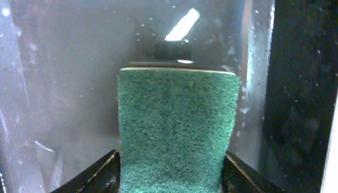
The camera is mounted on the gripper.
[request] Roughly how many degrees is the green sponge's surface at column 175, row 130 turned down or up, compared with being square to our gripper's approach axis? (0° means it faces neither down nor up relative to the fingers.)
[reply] up by 14 deg
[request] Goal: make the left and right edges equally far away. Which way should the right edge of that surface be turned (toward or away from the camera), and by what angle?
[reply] turn it toward the camera by 2 deg
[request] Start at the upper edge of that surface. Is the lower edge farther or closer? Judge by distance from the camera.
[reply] farther
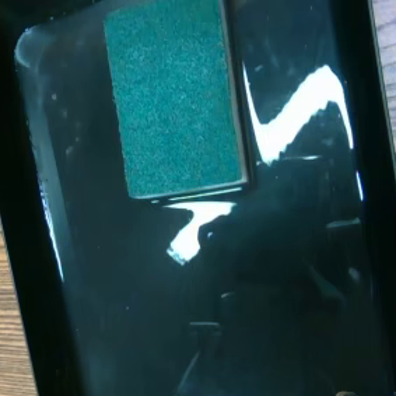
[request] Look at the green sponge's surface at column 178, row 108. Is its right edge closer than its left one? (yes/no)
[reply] yes
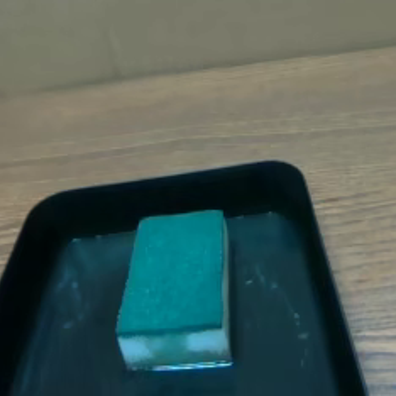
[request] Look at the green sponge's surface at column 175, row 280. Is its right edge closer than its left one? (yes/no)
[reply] yes
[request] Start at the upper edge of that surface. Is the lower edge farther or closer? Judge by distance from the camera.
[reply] closer
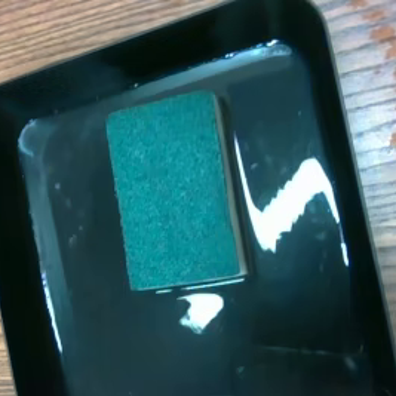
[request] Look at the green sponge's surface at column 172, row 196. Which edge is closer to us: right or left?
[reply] the right edge
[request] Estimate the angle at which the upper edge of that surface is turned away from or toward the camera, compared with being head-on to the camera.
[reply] away from the camera by 5 deg
